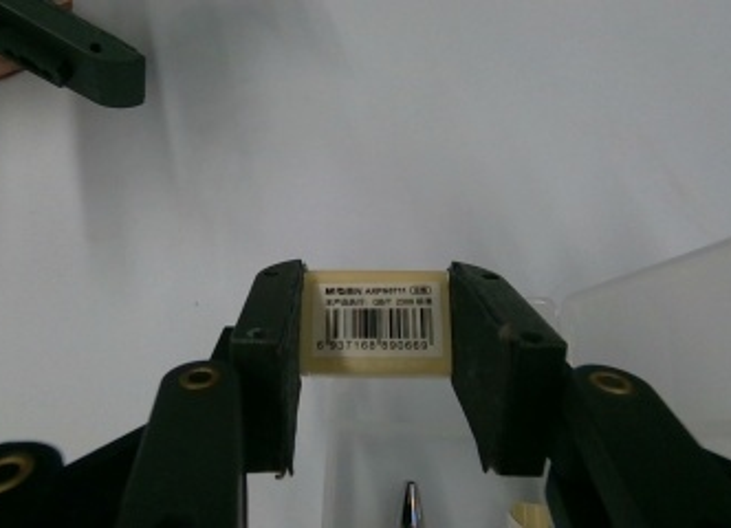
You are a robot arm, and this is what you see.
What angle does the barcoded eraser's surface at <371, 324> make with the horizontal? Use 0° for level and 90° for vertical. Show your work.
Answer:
Normal (right, down, forward): x=0.06, y=-0.28, z=-0.96
Up: x=0.04, y=-0.41, z=-0.91
Result: 8°
